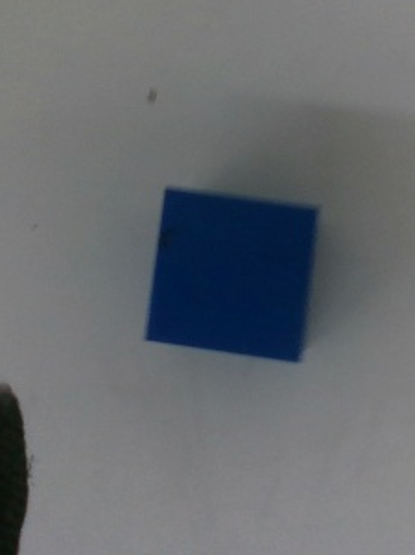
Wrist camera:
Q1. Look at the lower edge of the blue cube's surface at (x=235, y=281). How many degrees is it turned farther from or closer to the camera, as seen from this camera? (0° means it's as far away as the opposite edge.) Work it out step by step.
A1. Normal (right, down, forward): [-0.14, 0.00, -0.99]
Result: 0 degrees

